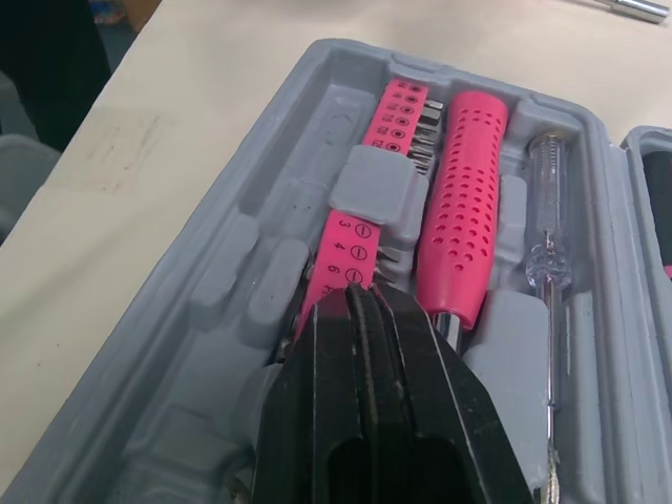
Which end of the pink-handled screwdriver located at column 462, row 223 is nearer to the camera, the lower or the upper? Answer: Lower
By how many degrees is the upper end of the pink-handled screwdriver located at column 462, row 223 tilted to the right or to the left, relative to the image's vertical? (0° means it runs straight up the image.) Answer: 9 degrees right
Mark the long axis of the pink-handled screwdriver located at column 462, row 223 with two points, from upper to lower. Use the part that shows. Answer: column 483, row 92 and column 442, row 348
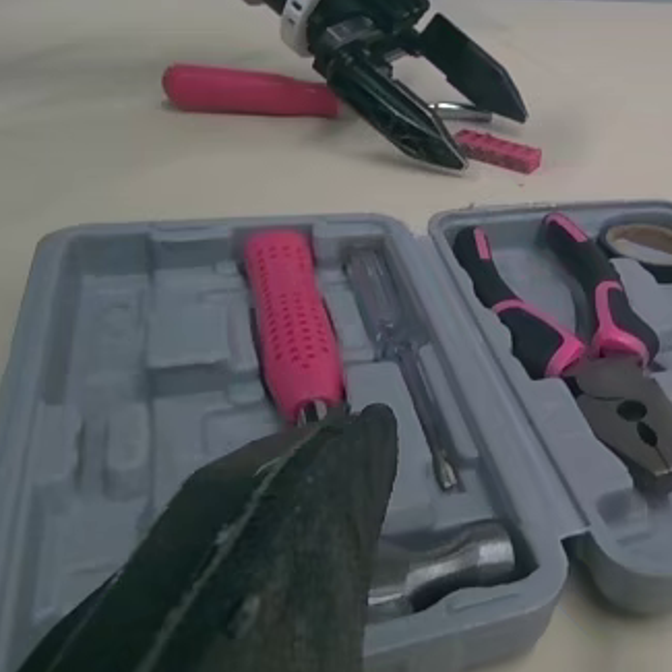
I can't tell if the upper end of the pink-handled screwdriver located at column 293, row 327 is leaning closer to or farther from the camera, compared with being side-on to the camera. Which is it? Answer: Farther
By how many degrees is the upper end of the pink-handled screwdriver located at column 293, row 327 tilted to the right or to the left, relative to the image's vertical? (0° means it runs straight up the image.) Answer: 10 degrees left
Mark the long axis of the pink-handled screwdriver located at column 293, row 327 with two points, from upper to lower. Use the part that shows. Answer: column 276, row 230 and column 311, row 421
